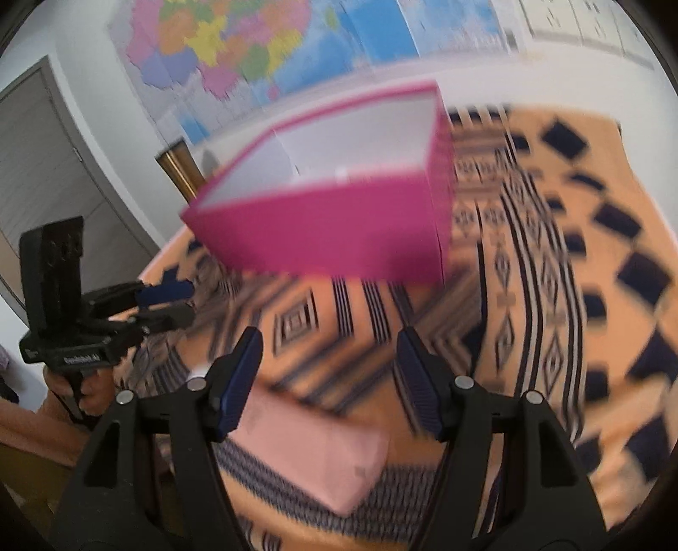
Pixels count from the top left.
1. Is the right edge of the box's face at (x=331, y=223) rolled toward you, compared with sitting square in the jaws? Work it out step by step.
Normal (right, down, forward): (-0.35, 0.79, -0.50)
Line between the fingertips: (1.00, 0.00, 0.04)
Result: Yes.
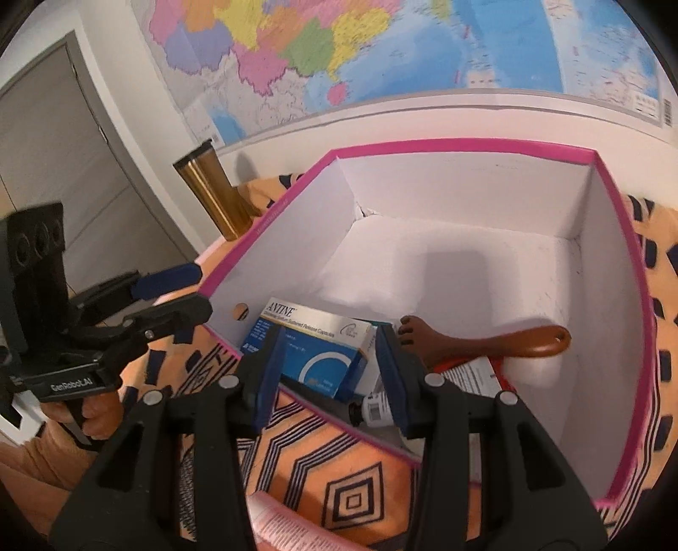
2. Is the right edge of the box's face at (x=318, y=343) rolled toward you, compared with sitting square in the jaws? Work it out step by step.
Normal (right, down, forward): (-0.38, -0.60, -0.70)
Line between the fingertips: (1.00, 0.00, 0.04)
Result: Yes.
